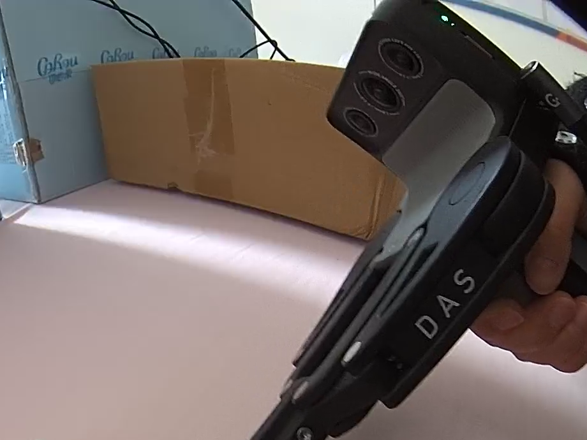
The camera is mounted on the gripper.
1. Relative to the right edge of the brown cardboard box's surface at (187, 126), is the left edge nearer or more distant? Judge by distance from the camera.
more distant
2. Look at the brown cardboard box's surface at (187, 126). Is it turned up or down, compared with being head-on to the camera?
down
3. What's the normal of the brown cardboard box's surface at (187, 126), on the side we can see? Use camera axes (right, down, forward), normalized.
x=-0.52, y=0.29, z=-0.81
